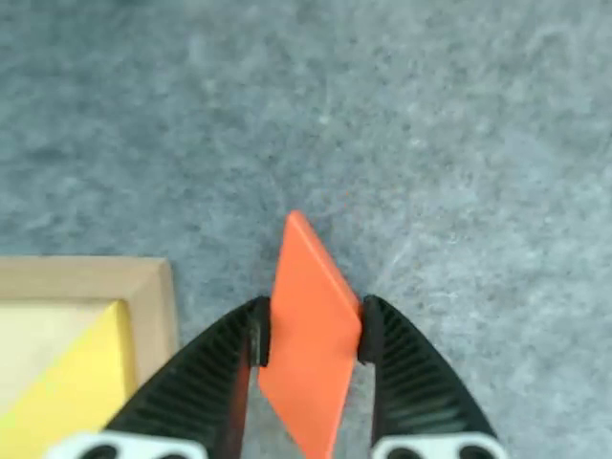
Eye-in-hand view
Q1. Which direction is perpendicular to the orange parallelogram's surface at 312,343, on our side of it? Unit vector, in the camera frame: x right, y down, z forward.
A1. x=-0.32, y=0.29, z=-0.90

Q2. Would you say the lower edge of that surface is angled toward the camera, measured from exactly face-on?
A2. no

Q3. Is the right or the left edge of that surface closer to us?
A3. the right edge

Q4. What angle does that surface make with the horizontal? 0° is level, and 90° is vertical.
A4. 15 degrees

